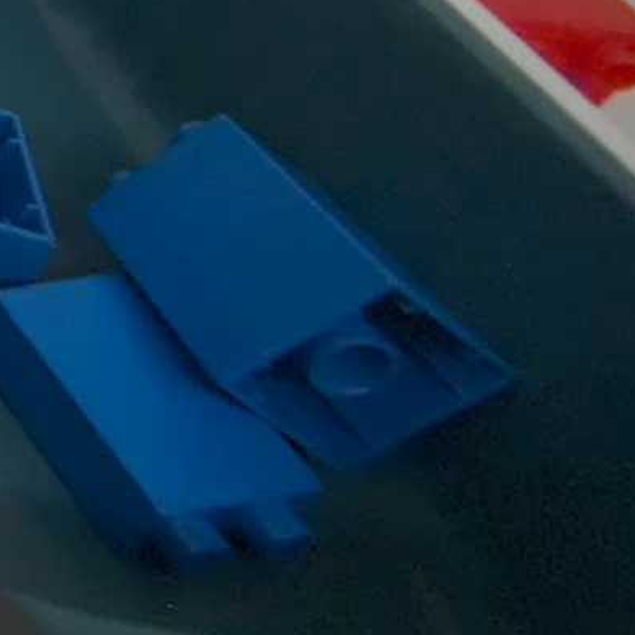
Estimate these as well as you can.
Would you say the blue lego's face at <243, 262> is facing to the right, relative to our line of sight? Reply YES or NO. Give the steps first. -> Normal (right, down, forward): (-0.42, -0.29, -0.86)
Result: NO
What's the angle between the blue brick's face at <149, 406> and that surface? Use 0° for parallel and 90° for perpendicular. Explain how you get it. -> Normal (right, down, forward): (0.45, -0.59, -0.67)
Other normal: (-0.42, -0.29, -0.86)
Result: 56°
